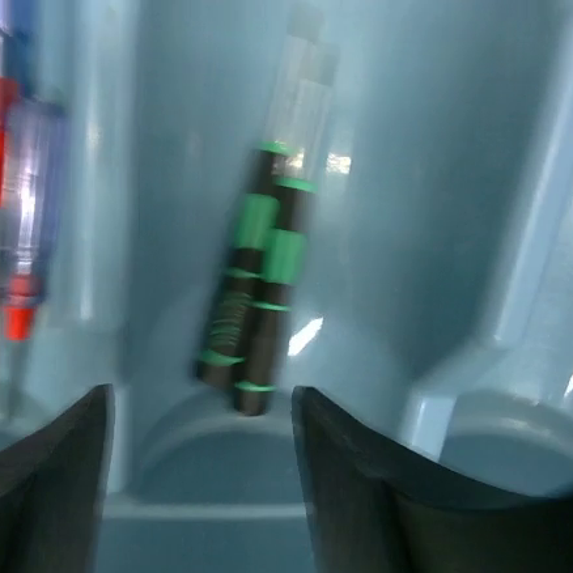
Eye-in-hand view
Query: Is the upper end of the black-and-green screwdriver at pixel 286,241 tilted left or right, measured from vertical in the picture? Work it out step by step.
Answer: Ends: upper 328,47; lower 249,415
Result: Right
